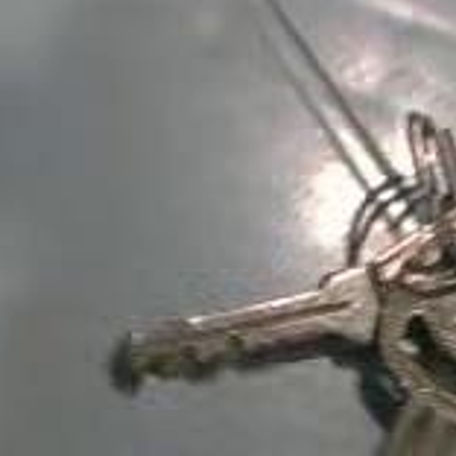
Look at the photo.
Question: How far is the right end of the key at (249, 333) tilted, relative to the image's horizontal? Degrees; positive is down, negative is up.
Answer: -14

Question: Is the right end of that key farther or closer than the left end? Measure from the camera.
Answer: farther

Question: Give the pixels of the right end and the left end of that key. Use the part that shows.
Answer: (383, 300) and (115, 365)

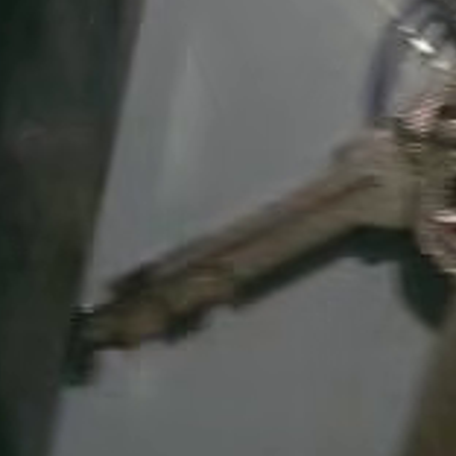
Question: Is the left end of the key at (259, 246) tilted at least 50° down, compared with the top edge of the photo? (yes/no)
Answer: no

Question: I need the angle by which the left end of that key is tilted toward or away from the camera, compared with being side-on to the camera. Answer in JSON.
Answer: {"direction": "toward", "degrees": 5}

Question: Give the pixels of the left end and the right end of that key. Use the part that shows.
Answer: (81, 343) and (424, 155)

